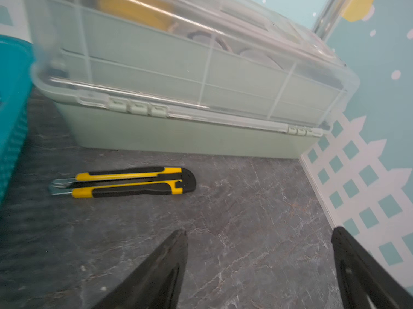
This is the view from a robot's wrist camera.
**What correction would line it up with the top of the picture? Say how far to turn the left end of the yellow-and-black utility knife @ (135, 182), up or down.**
Turn it 4° up

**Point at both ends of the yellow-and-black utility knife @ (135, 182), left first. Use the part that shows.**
(48, 188) and (196, 178)

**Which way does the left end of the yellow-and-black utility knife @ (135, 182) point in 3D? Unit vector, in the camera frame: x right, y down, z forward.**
(-0.98, 0.00, -0.21)

